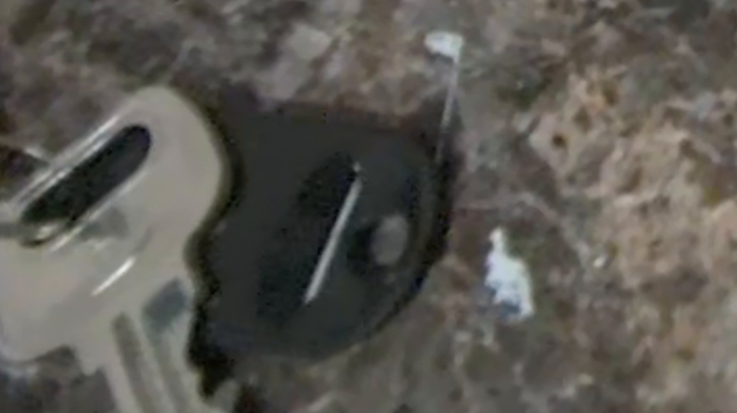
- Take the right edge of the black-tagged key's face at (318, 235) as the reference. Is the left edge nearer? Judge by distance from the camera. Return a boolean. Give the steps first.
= Normal (right, down, forward): (-0.57, -0.15, -0.80)
Result: False
